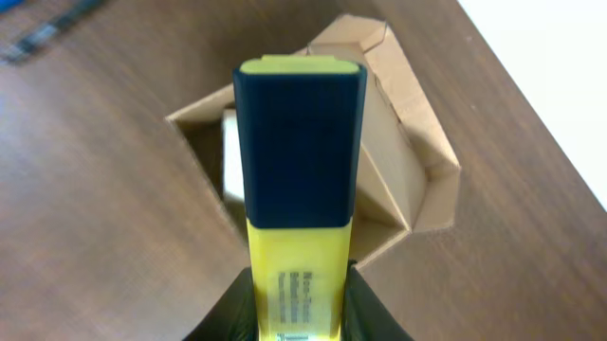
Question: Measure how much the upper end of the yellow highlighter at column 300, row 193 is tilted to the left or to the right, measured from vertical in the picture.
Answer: 0°

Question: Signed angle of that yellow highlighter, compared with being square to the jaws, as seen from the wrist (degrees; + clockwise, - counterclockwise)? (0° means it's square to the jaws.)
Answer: 0

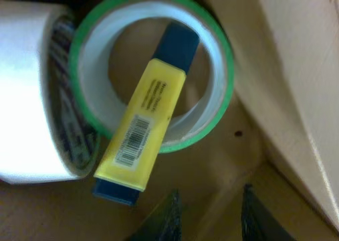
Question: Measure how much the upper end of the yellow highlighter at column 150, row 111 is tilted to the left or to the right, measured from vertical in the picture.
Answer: to the right by 23°

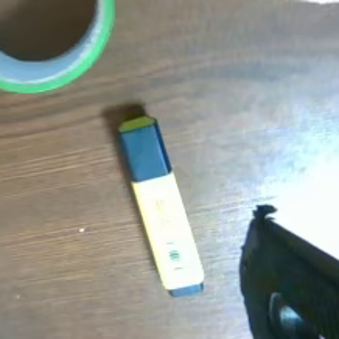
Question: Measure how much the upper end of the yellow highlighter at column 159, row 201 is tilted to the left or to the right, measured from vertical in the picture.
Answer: to the left by 16°

